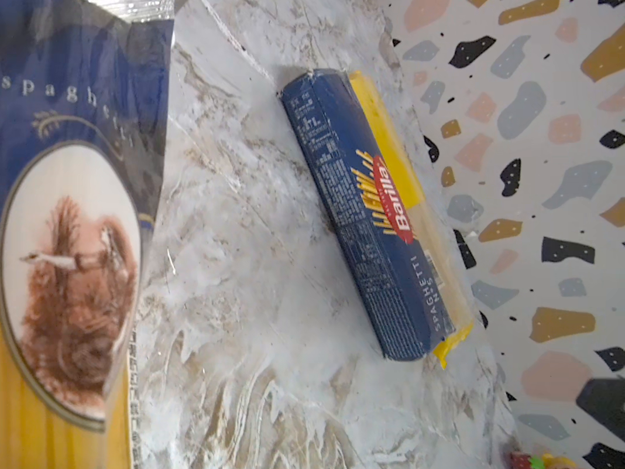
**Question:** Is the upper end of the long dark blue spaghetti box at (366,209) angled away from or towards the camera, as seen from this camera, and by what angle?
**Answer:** 4 degrees towards

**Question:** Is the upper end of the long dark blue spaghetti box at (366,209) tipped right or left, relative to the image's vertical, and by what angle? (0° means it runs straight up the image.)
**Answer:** 22 degrees left

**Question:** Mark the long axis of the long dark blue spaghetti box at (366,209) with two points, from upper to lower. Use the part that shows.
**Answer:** (309,71) and (427,357)

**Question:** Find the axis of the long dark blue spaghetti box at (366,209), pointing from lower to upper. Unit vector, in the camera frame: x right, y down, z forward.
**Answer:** x=-0.36, y=-0.93, z=-0.07

